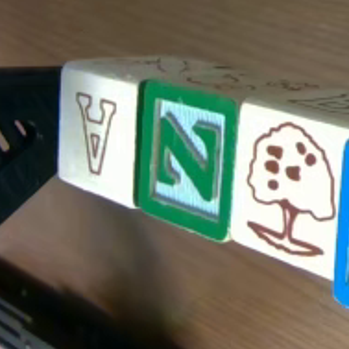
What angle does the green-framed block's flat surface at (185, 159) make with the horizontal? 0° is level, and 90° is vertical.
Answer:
14°.
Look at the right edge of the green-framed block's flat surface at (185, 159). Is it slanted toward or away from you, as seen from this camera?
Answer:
Toward.
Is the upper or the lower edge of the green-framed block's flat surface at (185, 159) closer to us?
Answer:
Upper.
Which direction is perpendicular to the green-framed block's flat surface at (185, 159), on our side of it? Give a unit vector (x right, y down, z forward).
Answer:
x=-0.82, y=0.18, z=-0.54
